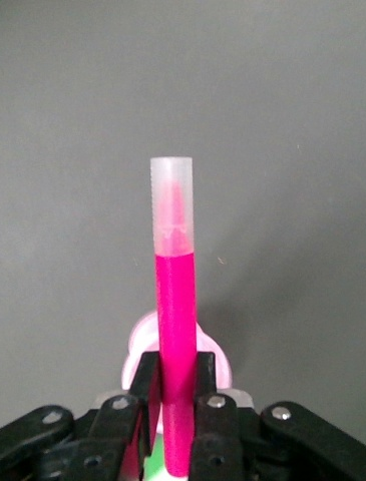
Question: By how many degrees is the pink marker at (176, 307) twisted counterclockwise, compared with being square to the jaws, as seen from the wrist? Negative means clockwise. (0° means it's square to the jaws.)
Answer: 0

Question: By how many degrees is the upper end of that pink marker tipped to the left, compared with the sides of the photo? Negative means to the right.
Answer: 2

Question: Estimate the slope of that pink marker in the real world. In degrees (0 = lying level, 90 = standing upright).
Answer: 4 deg

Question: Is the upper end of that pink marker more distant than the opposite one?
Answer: No

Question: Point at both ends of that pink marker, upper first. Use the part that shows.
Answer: (171, 157) and (182, 476)

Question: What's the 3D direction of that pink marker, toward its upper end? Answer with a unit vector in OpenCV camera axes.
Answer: x=-0.03, y=-0.99, z=-0.10

